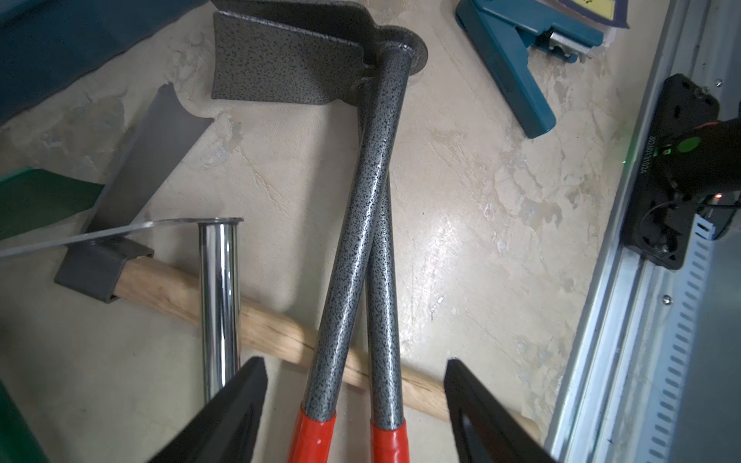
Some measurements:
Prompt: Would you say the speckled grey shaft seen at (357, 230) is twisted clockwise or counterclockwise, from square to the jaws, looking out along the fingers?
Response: Clockwise.

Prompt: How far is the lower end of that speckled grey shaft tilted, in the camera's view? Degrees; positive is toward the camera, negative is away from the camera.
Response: 2

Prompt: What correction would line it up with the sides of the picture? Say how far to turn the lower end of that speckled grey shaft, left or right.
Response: Turn it right by 11 degrees.

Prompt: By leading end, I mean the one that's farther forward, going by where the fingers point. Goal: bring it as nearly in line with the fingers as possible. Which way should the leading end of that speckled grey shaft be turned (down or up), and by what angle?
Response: Turn it down by 61 degrees.

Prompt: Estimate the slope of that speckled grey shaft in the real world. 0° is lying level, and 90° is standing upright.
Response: 4 degrees.

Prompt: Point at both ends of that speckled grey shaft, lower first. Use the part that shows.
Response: (318, 421) and (395, 43)

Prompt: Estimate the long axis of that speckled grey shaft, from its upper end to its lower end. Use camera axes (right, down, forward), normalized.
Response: (-0.21, 0.98, -0.03)

